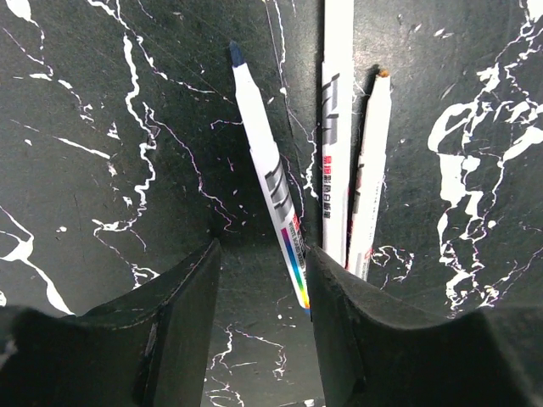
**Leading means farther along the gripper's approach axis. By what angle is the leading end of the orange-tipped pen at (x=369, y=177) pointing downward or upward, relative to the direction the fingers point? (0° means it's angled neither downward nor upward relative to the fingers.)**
Up by 73 degrees.

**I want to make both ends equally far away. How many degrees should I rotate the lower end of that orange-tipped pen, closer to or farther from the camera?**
Turn it closer to the camera by 31 degrees.

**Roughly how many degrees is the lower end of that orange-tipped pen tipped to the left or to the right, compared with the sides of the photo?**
Left by 7 degrees.

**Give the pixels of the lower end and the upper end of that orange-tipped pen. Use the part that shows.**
(x=356, y=279) and (x=383, y=69)

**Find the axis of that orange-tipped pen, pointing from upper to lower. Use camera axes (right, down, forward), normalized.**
x=0.04, y=0.84, z=0.54

